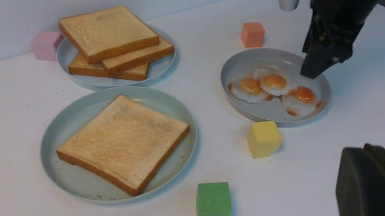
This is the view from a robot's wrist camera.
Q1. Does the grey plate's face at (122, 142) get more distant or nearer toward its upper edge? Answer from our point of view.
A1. more distant

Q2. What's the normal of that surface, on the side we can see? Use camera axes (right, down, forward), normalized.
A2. (0.04, -0.70, -0.71)

